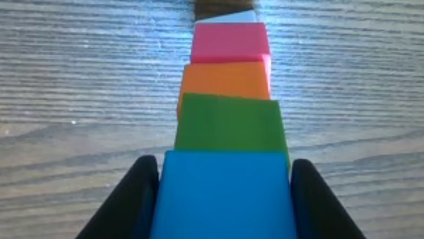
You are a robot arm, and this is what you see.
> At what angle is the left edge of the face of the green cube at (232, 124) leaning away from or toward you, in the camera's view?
away from me by 3°
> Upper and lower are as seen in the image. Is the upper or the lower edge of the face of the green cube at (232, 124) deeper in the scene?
the upper edge
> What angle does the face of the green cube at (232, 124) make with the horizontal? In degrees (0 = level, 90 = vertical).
84°
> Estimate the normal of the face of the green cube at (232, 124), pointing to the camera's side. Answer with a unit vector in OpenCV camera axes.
x=-0.06, y=-0.75, z=-0.66
